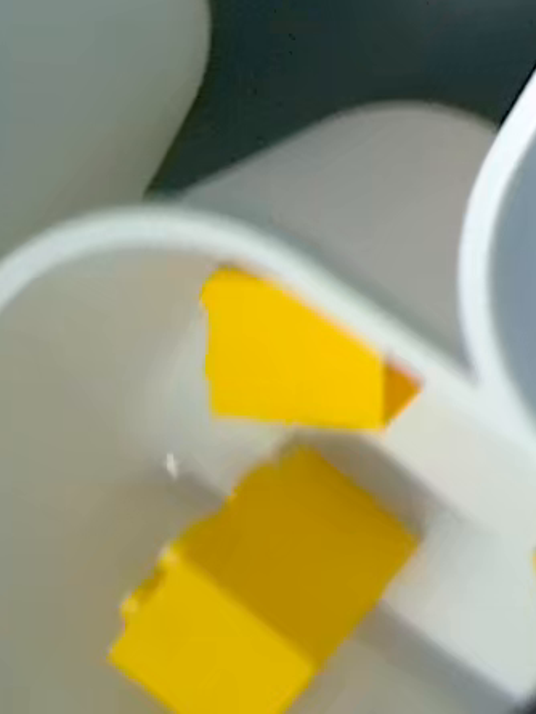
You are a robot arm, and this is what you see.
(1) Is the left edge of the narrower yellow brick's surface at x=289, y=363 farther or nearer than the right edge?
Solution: farther
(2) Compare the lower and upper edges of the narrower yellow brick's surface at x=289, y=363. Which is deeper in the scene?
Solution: the lower edge
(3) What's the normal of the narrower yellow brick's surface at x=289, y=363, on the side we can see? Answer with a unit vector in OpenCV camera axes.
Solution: (-0.61, 0.54, -0.58)
